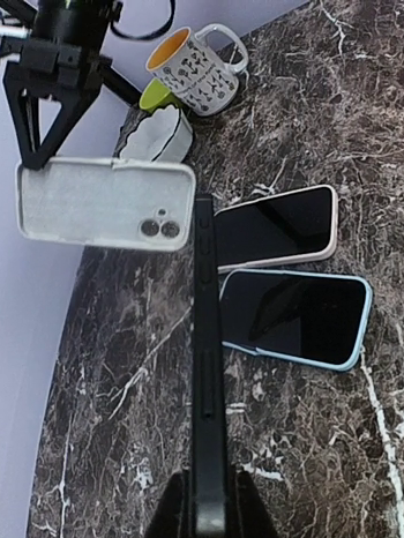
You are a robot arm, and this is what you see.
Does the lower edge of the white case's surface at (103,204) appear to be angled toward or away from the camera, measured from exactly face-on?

Away

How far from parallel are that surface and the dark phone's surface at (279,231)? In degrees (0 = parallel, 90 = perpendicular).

63 degrees

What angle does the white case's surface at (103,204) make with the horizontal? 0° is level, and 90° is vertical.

65 degrees

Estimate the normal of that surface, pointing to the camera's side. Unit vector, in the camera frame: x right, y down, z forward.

x=0.00, y=0.40, z=-0.92

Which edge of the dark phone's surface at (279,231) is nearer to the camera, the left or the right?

Right

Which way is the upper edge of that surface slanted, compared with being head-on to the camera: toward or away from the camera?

Away

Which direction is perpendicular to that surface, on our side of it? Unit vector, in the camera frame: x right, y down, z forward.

x=-0.63, y=-0.40, z=-0.67

